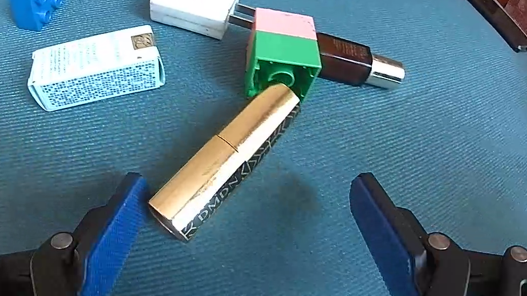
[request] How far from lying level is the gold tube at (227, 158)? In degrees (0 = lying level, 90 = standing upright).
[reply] 4°
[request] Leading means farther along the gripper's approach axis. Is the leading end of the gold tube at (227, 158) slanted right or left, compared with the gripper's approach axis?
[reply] Right
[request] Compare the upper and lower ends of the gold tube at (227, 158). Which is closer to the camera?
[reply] Lower
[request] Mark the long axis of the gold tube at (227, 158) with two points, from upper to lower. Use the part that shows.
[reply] (290, 89) and (163, 226)
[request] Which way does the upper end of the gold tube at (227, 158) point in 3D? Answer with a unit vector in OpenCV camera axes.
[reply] x=0.59, y=-0.69, z=0.42
